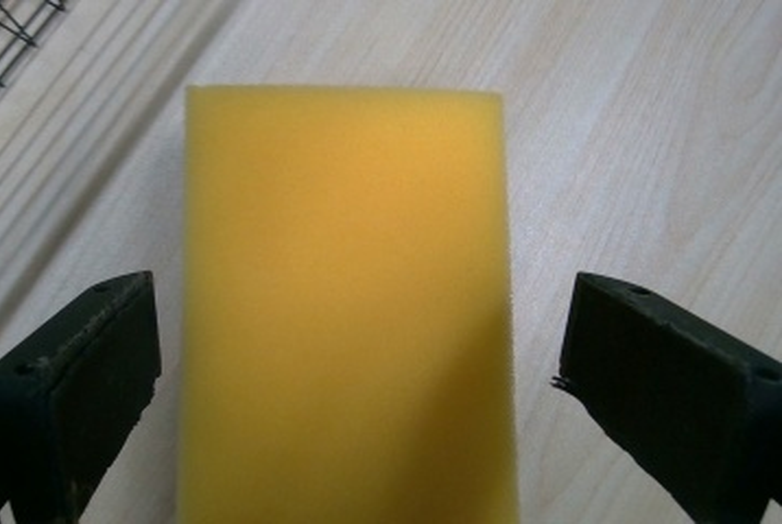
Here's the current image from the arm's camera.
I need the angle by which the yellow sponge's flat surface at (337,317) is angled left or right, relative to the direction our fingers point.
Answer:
5° right
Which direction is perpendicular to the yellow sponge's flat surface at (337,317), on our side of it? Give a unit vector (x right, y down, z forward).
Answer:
[0.24, -0.09, -0.97]
